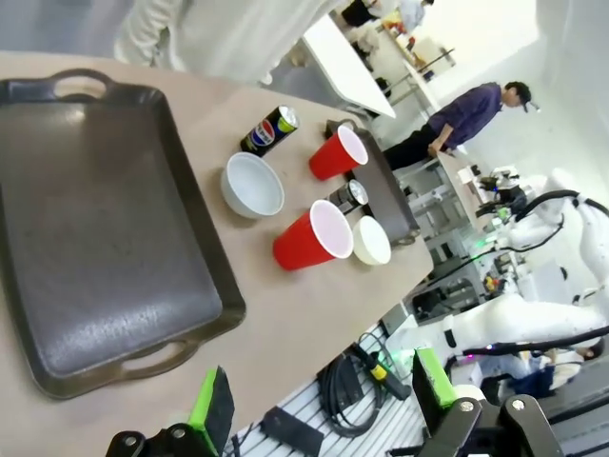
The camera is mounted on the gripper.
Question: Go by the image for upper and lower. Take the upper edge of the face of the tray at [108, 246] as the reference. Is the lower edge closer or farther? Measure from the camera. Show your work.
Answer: Normal (right, down, forward): [0.71, -0.41, -0.57]
Result: Closer.

